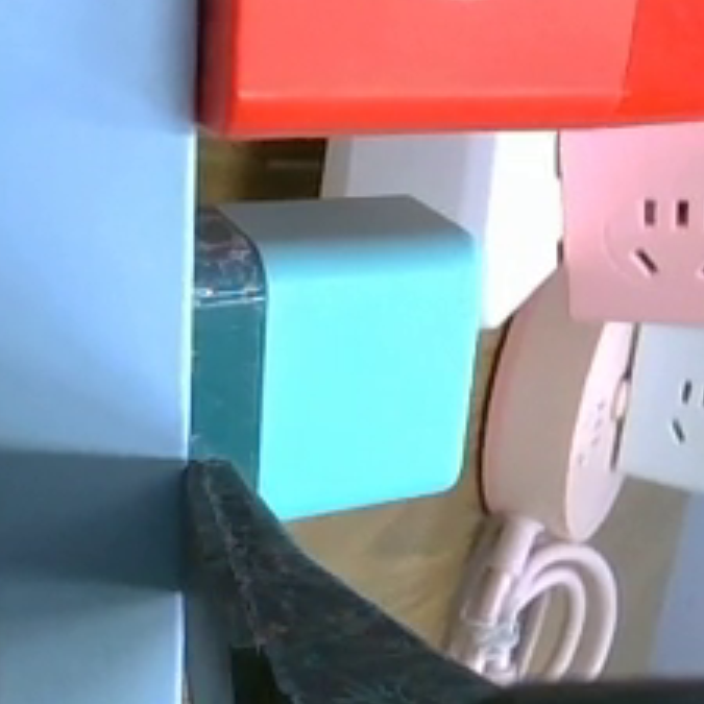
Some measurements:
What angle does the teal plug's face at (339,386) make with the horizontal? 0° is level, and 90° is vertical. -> 34°
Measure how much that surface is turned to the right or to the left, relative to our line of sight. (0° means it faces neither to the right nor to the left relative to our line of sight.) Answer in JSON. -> {"direction": "right", "degrees": 30}
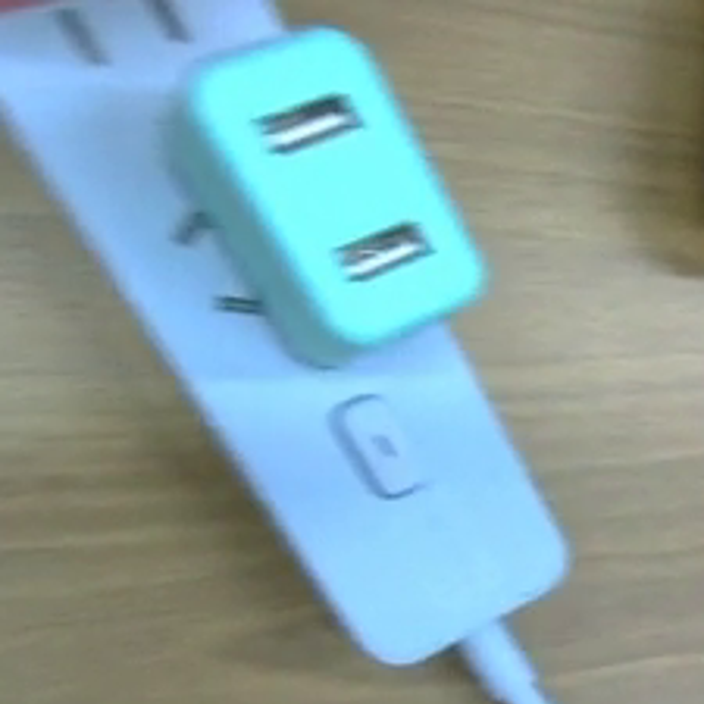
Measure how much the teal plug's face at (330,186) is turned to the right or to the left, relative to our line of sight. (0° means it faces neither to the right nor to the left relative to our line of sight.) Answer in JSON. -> {"direction": "right", "degrees": 8}
